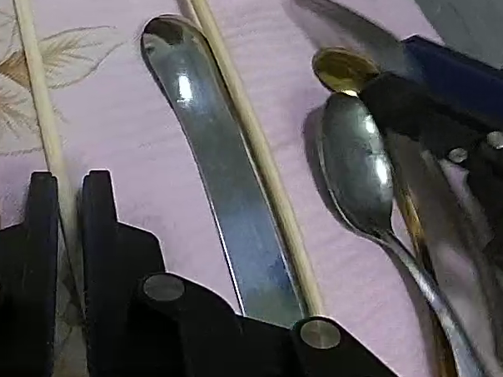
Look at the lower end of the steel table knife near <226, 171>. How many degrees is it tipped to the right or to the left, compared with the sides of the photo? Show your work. Ends: lower <278, 330>; upper <165, 13>
Result: Right by 20 deg.
